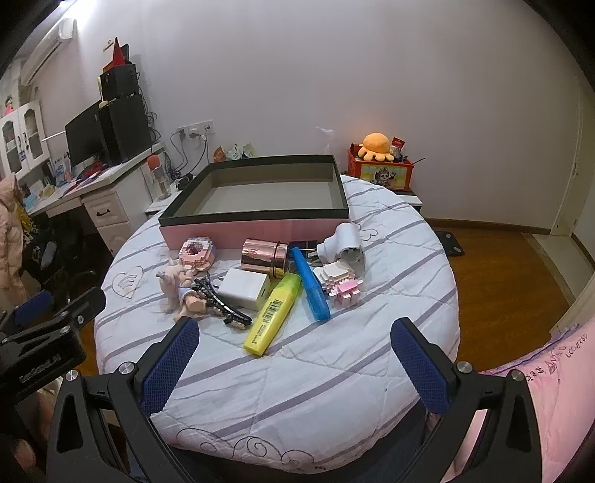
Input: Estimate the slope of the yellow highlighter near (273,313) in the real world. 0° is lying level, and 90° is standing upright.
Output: 1°
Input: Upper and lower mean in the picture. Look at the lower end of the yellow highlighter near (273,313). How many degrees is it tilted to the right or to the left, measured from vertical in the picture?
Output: Left by 30°
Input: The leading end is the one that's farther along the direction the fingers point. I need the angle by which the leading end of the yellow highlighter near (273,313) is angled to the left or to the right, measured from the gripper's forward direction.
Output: Right by 27°
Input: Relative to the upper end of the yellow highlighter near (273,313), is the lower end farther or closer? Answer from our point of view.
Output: Closer
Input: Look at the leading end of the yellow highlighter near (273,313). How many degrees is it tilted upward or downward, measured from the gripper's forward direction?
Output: Up by 30°
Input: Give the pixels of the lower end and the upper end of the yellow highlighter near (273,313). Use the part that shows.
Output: (250,352) and (296,274)
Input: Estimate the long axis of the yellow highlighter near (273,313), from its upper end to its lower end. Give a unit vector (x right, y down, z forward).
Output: (-0.39, 0.61, -0.69)
